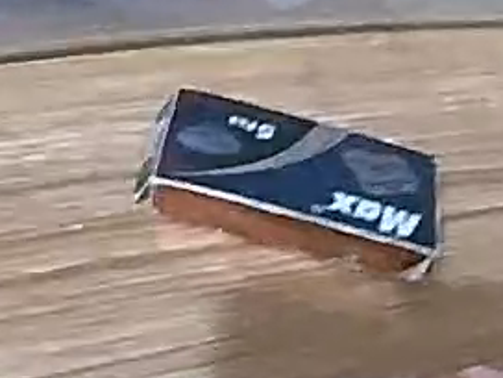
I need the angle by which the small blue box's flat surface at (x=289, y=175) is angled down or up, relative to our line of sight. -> 50 deg up
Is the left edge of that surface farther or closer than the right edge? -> Closer
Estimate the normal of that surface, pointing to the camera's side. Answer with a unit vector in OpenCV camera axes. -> (0.21, -0.74, -0.64)
